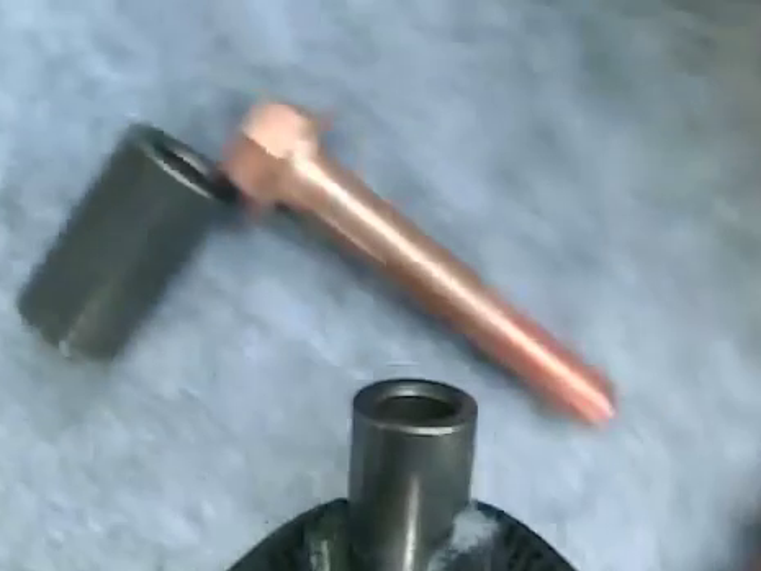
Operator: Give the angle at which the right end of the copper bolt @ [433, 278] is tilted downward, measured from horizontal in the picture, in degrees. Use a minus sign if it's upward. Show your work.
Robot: Ends: right [610, 417]; left [240, 126]
Result: 38
